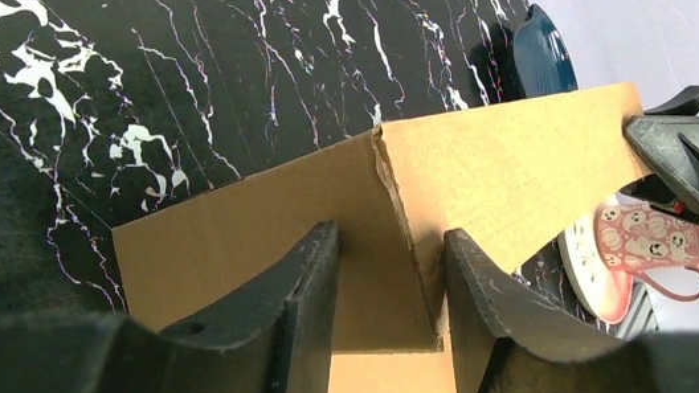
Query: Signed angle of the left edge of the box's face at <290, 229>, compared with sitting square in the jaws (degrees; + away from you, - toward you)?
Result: 38
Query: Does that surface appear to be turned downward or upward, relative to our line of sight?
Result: Down.
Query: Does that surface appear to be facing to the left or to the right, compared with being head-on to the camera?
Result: Left.
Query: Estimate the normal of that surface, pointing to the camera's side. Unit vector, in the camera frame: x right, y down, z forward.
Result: (-0.69, 0.14, -0.71)
